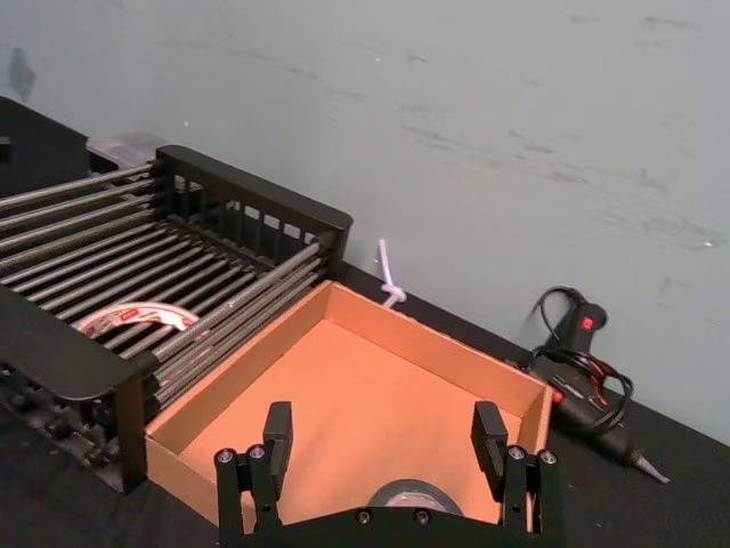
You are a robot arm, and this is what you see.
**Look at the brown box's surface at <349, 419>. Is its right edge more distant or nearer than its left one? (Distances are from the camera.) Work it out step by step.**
Normal (right, down, forward): [0.23, -0.83, -0.51]
Result: More distant.

